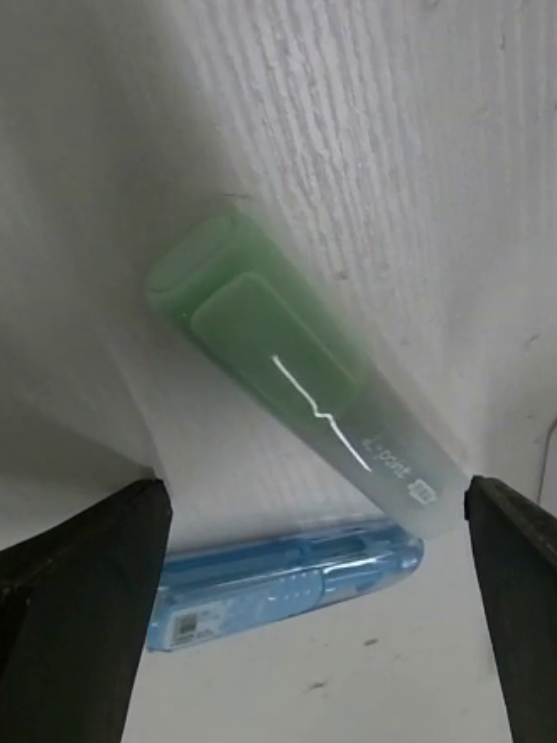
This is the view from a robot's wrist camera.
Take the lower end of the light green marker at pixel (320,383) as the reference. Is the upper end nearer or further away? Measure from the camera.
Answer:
nearer
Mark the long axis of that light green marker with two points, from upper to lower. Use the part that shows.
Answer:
(184,237) and (452,525)
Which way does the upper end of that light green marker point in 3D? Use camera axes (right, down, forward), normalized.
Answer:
x=-0.52, y=-0.52, z=-0.67
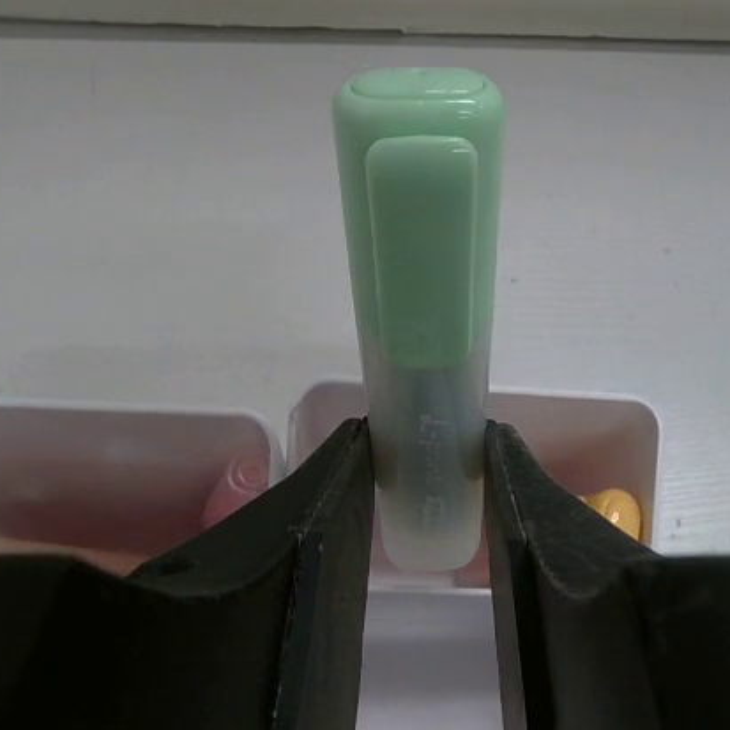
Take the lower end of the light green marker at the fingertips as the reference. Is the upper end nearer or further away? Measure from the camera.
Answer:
nearer
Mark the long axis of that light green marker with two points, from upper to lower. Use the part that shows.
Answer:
(422,69) and (427,570)
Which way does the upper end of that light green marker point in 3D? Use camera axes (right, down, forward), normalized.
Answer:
x=-0.07, y=-0.72, z=-0.69
